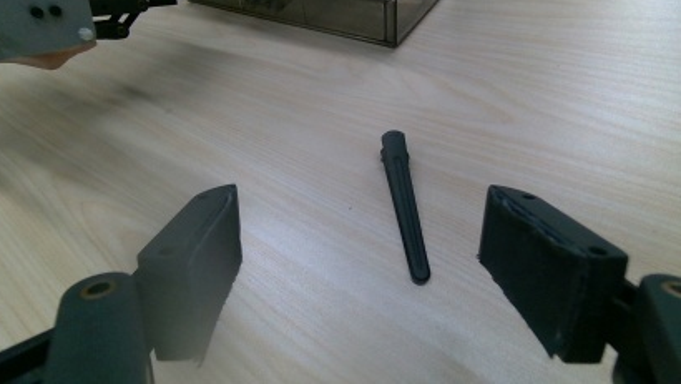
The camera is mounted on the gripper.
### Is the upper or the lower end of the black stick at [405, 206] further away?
Upper

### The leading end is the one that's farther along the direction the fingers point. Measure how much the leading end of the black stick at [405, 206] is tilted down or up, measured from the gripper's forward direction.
Up by 39°

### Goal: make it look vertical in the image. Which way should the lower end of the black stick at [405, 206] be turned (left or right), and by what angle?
Turn it left by 12°

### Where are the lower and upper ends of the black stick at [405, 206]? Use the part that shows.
[422, 284] and [388, 131]

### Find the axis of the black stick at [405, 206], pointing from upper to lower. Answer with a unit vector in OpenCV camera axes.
(0.10, 0.85, -0.52)

